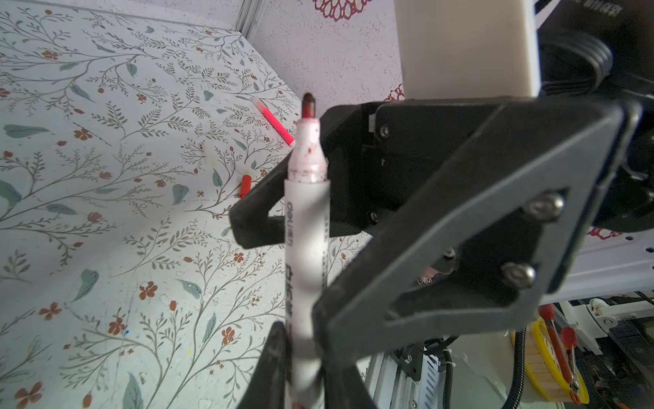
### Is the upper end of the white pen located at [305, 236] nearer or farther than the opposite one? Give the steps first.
Ends: upper [309, 93]; lower [300, 408]
Axis, lower to upper (right, down, forward): x=0.04, y=-0.99, z=-0.15
Result: nearer

